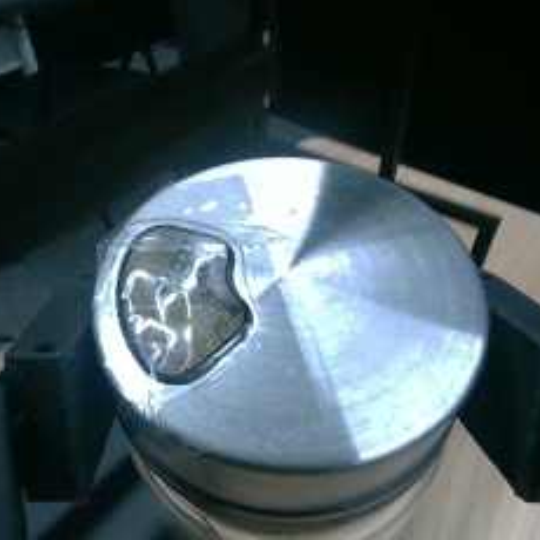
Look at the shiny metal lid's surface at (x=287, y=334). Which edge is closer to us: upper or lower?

Lower

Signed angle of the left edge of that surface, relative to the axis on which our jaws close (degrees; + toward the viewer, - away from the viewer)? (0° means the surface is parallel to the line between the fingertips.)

-1

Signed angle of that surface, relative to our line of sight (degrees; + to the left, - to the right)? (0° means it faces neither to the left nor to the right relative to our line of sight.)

-4

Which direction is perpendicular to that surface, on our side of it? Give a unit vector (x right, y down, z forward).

(0.03, -0.63, -0.78)

